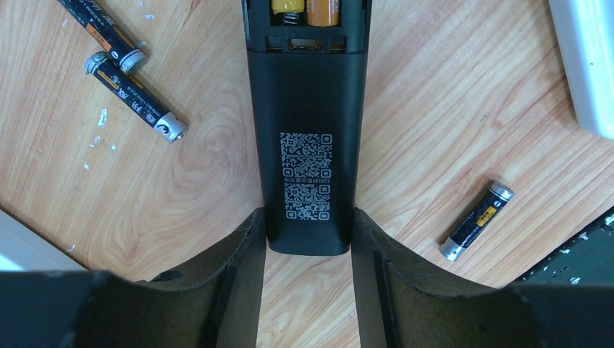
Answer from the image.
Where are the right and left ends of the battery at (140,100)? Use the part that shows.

(182,137) and (91,56)

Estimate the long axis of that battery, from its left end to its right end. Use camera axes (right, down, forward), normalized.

[0.69, 0.67, 0.27]

